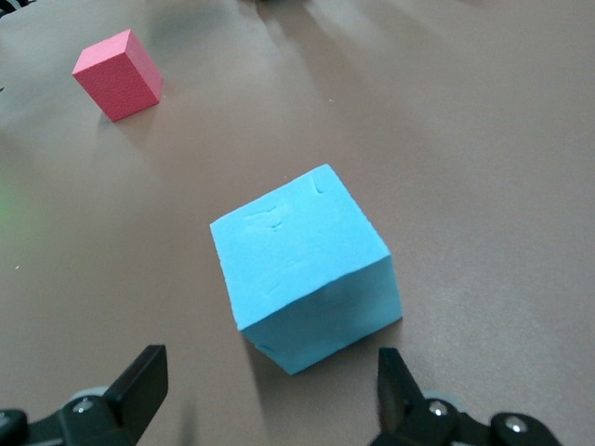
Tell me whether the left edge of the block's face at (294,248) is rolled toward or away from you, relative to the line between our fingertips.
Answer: Away.
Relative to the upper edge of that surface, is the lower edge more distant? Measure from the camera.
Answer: Nope.
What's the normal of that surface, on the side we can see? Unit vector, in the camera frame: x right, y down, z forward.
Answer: [-0.30, -0.58, -0.76]
